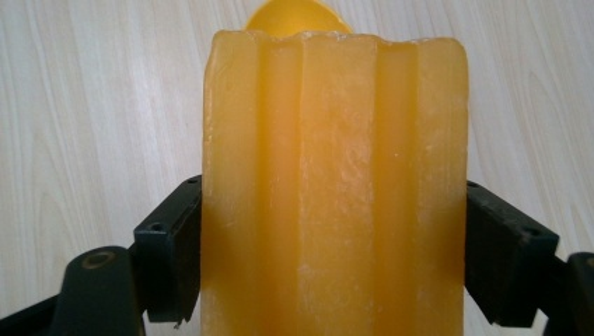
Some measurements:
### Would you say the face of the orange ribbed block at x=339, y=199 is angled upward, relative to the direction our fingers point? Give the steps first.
Normal (right, down, forward): (-0.01, 0.01, -1.00)
Fingers: (-0.01, -0.30, 0.96)
Result: yes

